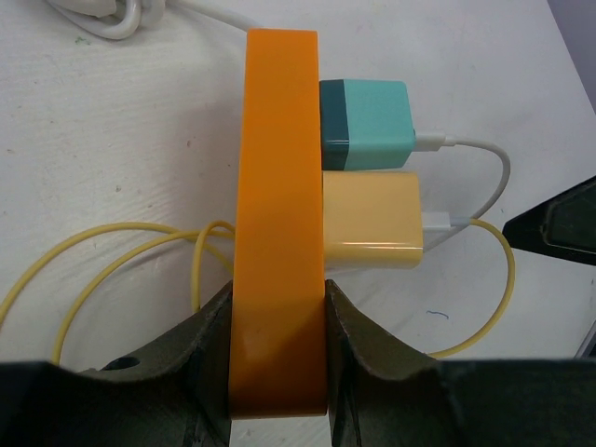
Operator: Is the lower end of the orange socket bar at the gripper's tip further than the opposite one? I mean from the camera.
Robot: No
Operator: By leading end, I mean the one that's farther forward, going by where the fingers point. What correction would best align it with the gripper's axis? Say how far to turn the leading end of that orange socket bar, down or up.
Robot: Turn it 23° down
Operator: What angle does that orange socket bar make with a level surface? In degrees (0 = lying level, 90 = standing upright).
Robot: 5°
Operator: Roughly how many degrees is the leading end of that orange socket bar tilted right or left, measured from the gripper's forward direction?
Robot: 1° right
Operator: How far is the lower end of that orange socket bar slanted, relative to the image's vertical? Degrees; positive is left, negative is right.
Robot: 2
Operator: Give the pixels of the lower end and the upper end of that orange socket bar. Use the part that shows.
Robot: <272, 417> and <286, 30>
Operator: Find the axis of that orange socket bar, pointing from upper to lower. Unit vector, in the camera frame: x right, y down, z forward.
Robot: x=-0.02, y=0.94, z=-0.33
